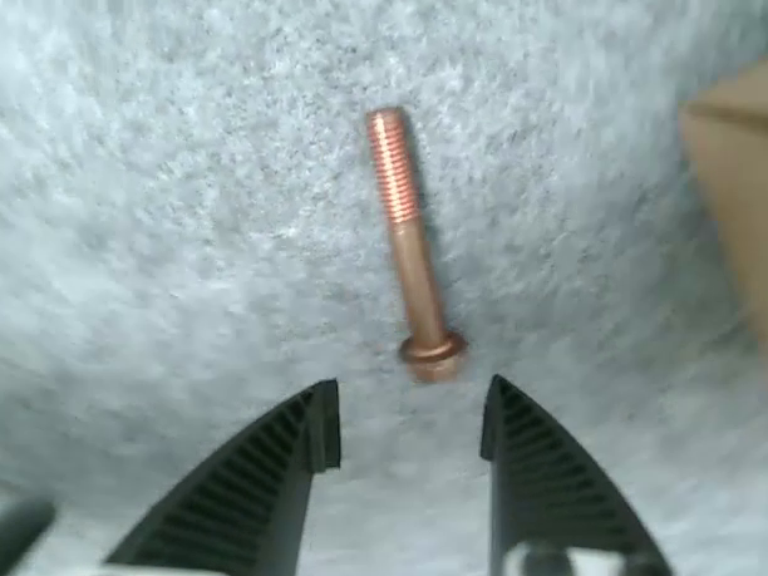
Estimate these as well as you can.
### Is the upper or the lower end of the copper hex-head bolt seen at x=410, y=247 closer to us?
Upper

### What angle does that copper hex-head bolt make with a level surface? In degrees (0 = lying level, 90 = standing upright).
7°

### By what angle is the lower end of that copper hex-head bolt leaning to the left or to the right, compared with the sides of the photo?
Right by 11°

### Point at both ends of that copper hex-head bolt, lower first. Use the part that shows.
x=436, y=381 and x=384, y=108

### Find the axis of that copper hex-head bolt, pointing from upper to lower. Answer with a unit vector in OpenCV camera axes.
[0.20, 0.94, 0.28]

